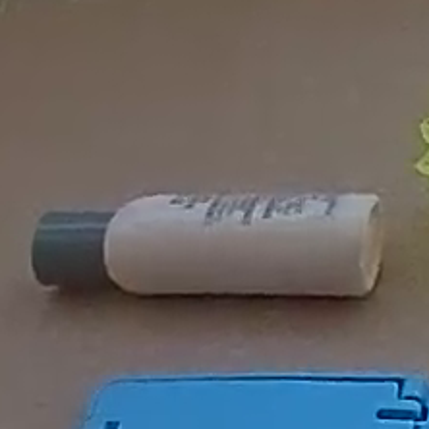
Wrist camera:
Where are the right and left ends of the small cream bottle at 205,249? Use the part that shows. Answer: 381,253 and 30,252
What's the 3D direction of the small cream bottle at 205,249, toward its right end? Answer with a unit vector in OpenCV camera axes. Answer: (0.94, 0.05, -0.33)
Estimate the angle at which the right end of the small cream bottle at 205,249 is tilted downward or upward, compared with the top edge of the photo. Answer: 0 deg
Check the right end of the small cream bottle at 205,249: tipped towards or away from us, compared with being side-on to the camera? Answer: towards
